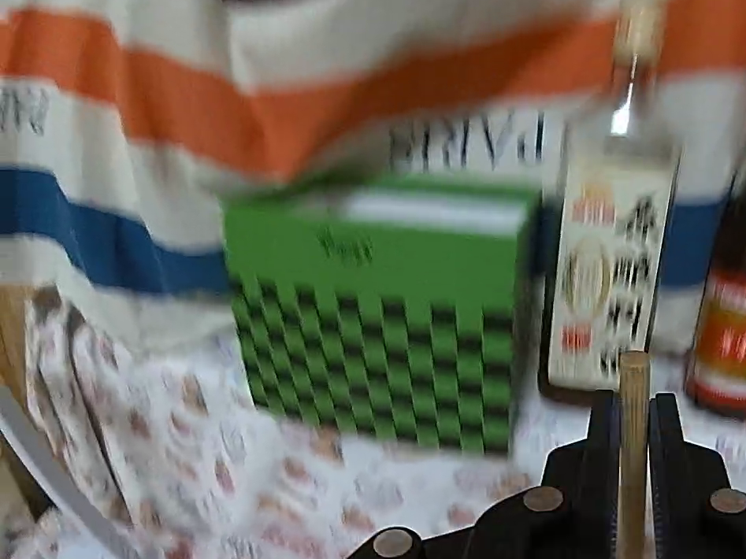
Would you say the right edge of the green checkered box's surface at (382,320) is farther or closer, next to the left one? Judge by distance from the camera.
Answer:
Closer
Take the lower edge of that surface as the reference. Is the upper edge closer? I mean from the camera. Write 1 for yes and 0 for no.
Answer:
1
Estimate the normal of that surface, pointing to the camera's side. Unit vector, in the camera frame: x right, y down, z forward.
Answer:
x=-0.39, y=0.35, z=-0.85
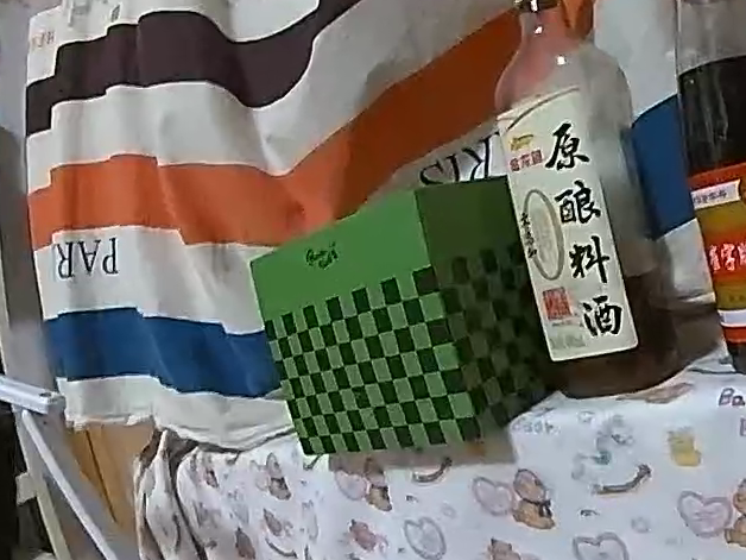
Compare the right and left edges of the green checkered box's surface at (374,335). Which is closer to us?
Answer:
Right
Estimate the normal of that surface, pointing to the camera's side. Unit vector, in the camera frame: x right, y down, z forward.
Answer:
x=-0.71, y=0.21, z=-0.67
